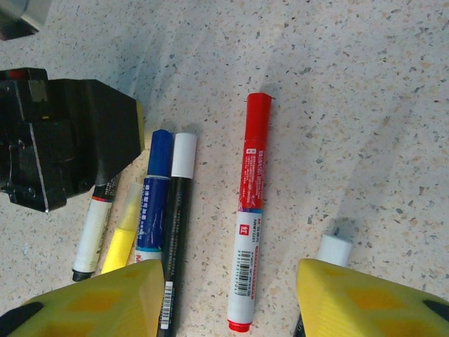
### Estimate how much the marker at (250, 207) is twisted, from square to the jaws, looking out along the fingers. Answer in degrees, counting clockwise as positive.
8

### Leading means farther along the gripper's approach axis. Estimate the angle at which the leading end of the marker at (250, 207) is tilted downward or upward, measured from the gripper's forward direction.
up by 56 deg

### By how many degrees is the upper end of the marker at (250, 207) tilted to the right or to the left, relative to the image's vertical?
right by 5 deg

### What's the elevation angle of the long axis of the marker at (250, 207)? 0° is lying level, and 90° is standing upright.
1 deg

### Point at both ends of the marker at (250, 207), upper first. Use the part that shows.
(260, 92) and (238, 332)

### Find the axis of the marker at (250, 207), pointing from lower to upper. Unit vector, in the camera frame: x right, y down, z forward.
(0.10, -0.98, 0.14)

